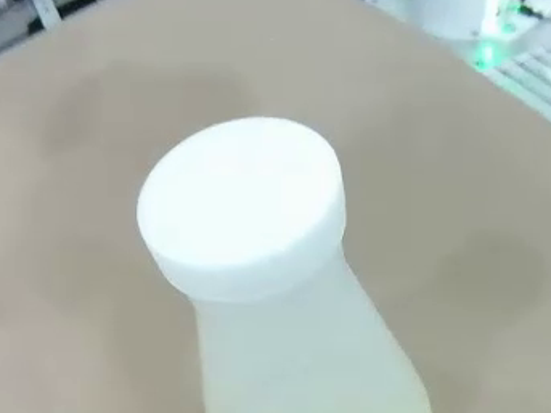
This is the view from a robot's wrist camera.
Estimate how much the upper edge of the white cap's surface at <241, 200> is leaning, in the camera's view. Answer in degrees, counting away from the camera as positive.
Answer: 42
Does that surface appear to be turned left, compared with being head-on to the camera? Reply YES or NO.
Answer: YES
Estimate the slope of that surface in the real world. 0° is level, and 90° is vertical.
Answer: 4 degrees
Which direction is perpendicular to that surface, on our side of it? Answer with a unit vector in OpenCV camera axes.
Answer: [-0.18, -0.64, -0.74]
